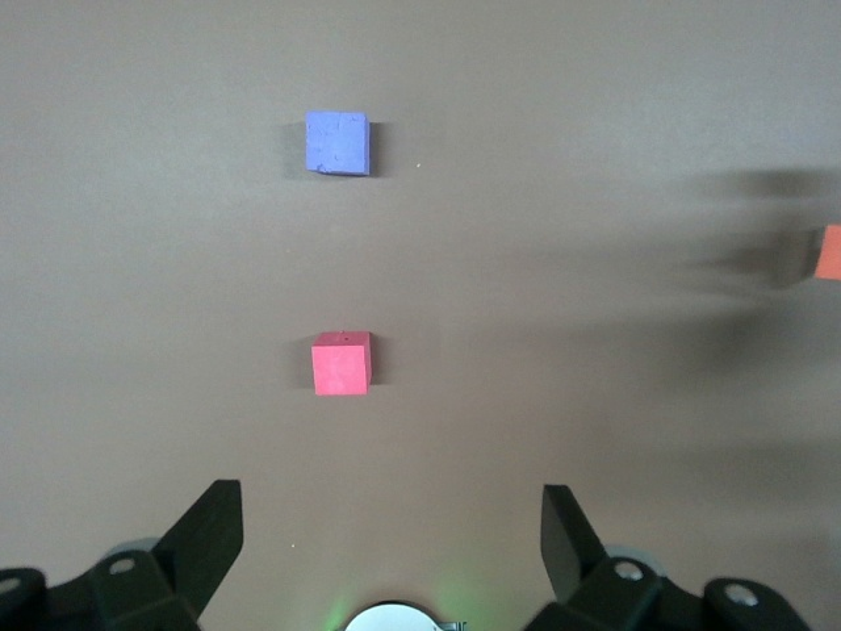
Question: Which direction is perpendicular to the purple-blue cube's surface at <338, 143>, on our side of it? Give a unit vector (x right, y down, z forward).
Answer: (0.01, 0.22, -0.98)

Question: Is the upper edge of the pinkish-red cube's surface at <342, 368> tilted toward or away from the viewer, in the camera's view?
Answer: toward the viewer

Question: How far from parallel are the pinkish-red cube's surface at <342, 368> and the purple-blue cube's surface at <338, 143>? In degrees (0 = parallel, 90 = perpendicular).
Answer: 2°

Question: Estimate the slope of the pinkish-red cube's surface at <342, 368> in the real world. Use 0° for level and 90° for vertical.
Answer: 2°

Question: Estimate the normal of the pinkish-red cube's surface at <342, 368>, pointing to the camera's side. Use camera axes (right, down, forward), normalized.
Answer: (-0.03, 0.23, -0.97)

